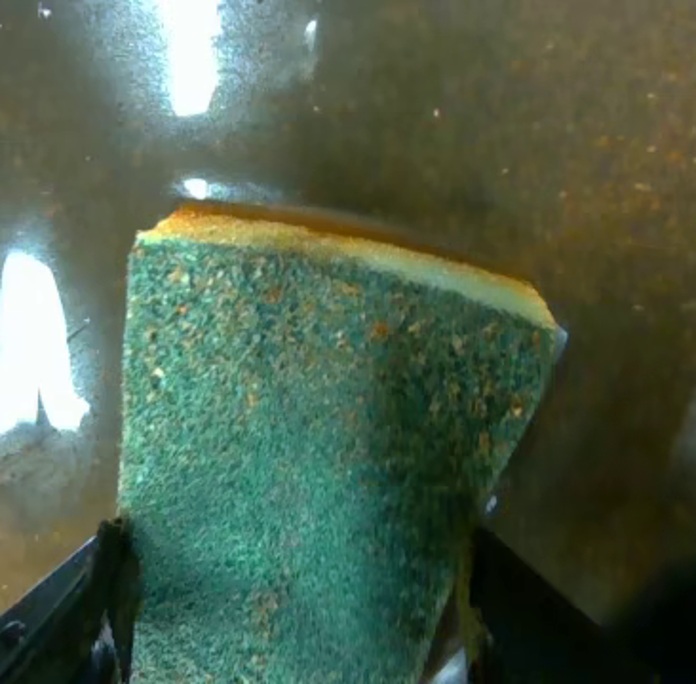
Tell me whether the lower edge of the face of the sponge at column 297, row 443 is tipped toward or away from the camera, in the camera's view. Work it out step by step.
Normal (right, down, forward): x=-0.02, y=0.33, z=-0.94
Result: Away.

